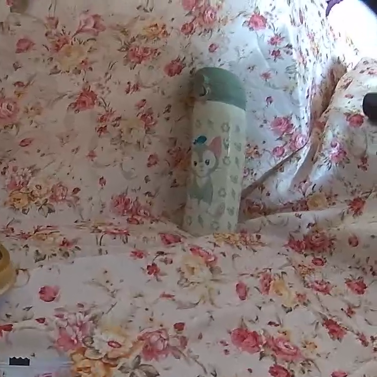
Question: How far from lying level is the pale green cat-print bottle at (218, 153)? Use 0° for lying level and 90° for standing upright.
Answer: 74 deg

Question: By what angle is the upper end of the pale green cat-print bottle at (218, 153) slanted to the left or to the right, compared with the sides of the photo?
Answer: To the right by 3 deg

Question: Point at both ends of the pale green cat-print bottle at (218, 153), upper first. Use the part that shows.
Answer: (218, 68) and (208, 238)

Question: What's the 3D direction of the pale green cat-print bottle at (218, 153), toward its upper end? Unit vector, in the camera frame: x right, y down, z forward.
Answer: x=0.14, y=-0.99, z=-0.01

